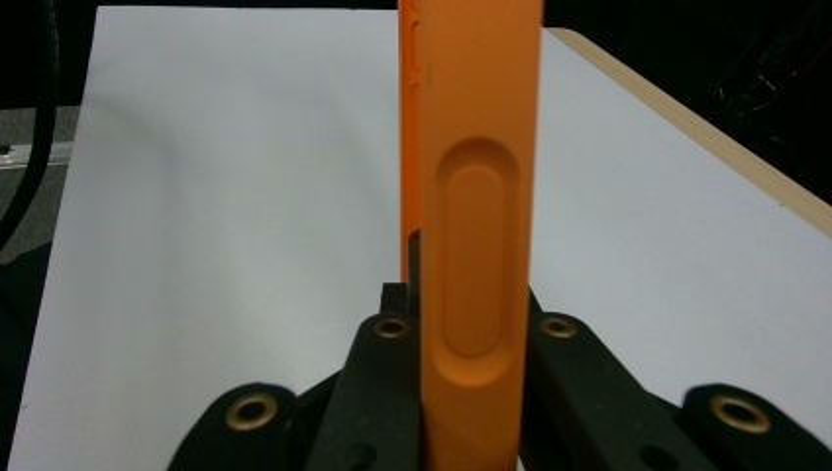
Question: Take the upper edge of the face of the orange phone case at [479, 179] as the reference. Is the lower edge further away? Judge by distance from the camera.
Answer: yes

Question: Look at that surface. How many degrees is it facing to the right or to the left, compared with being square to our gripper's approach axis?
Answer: 1° left

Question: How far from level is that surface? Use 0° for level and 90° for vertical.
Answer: 62°

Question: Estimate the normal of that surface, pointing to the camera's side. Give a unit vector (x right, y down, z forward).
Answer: [-0.01, 0.30, -0.95]

